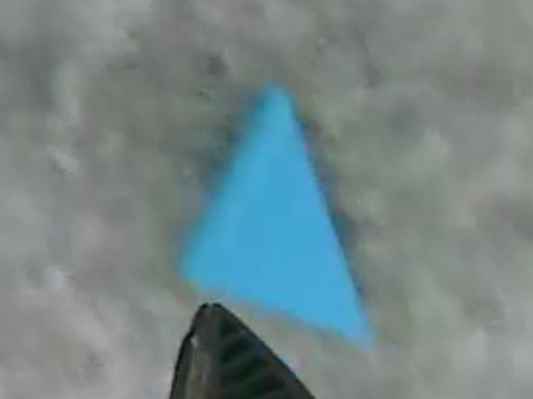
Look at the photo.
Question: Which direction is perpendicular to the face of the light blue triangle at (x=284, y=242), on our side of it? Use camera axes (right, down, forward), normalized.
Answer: x=0.34, y=0.26, z=-0.90

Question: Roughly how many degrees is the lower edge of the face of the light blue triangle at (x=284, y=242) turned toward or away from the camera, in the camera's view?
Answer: Away by 19 deg.

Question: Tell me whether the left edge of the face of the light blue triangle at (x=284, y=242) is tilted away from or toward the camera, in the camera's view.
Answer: Toward.

